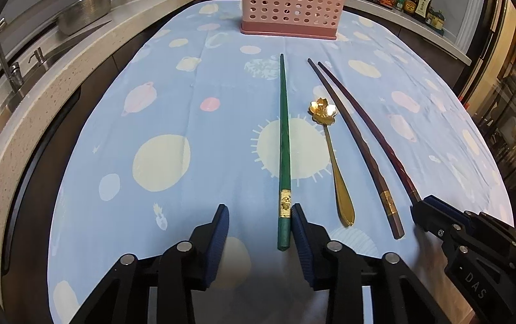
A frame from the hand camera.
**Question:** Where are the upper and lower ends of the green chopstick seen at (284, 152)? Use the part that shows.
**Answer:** (281, 53) and (283, 250)

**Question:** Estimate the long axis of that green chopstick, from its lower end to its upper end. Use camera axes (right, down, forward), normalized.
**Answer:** (0.07, -0.83, 0.55)

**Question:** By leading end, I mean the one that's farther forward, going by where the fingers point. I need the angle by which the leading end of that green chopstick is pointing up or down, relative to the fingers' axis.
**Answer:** up by 40 degrees

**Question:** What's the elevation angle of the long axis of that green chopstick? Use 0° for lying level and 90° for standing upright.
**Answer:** 1 degree

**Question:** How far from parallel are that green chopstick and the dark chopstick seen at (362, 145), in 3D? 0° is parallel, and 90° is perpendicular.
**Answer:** 13 degrees

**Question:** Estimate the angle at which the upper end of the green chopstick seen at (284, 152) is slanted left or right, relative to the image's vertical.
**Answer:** left by 1 degree

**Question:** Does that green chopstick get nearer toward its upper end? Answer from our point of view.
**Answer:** no

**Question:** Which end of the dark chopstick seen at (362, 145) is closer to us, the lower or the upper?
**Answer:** lower

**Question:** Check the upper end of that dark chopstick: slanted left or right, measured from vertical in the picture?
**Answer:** left

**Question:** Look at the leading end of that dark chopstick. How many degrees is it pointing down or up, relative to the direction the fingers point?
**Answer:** up by 40 degrees

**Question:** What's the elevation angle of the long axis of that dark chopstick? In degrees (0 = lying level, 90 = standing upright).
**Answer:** 0 degrees

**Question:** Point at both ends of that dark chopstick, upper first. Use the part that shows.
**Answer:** (308, 59) and (400, 238)

